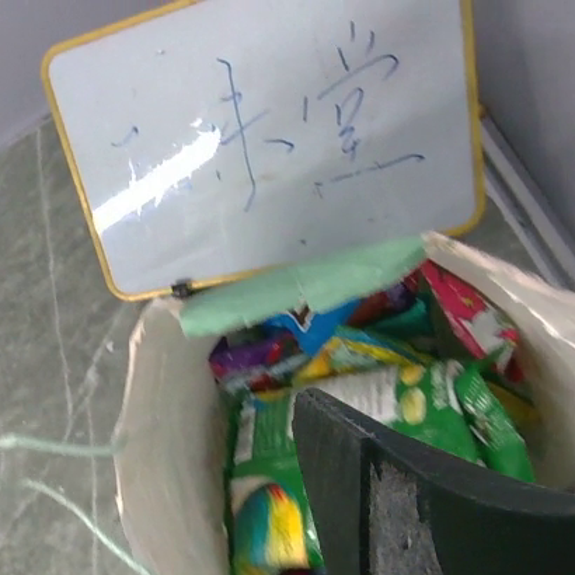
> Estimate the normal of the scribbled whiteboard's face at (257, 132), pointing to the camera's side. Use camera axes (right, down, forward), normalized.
(0.02, 0.31, -0.95)
